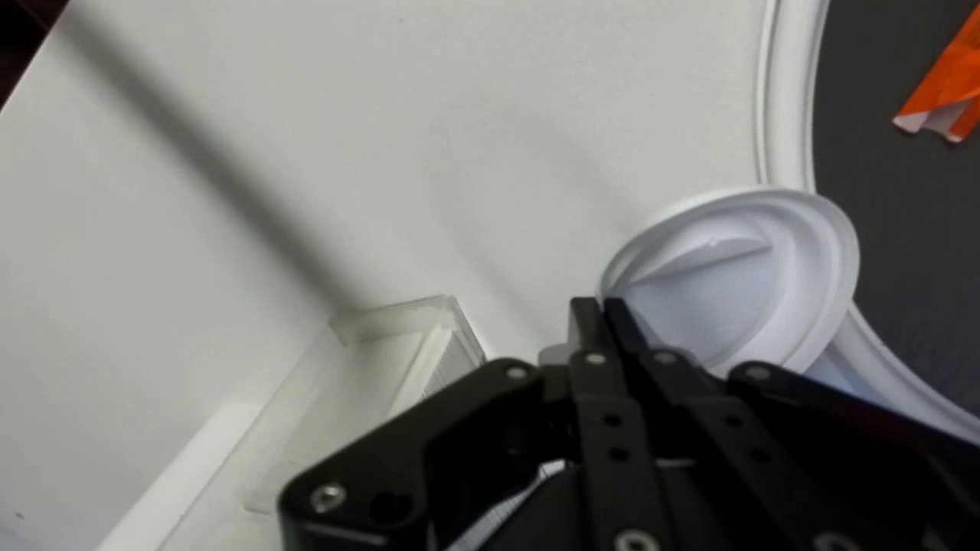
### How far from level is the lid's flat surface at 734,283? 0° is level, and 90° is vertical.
16 deg

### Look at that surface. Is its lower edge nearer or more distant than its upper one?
More distant

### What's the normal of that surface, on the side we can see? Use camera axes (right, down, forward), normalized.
x=0.02, y=0.58, z=-0.82

